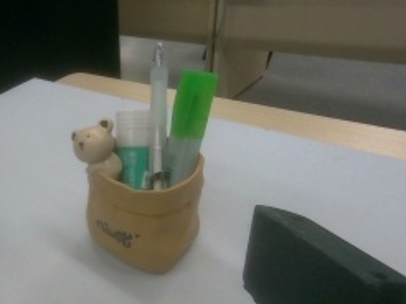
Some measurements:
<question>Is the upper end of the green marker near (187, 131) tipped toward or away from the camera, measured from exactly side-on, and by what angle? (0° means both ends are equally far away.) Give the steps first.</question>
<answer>Ends: upper (201, 71); lower (174, 186)
Axis, lower to upper (right, down, forward): x=0.21, y=-0.95, z=-0.22
Result: 10 deg toward the camera</answer>
